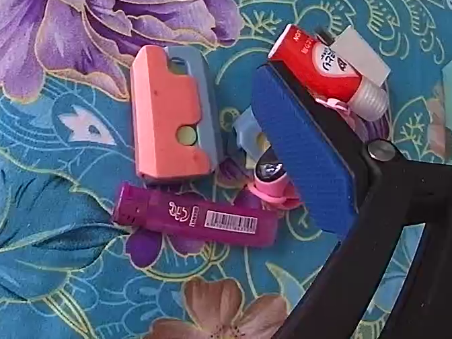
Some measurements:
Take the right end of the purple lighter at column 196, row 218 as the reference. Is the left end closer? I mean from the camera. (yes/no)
yes
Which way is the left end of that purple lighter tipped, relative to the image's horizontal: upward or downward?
upward
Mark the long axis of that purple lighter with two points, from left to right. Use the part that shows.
column 116, row 199 and column 277, row 231
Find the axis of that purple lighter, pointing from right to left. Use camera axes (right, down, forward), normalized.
[-0.91, -0.24, -0.33]
